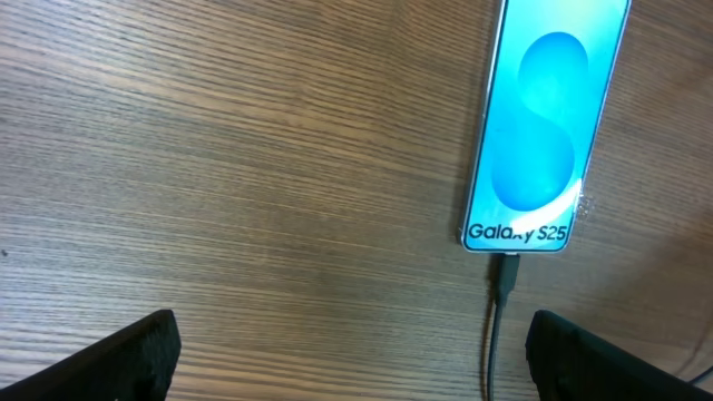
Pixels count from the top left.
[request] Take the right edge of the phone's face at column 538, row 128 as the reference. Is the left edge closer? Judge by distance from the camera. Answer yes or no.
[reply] Yes
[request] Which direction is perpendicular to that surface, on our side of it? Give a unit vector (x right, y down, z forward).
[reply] (0.16, 0.26, -0.95)
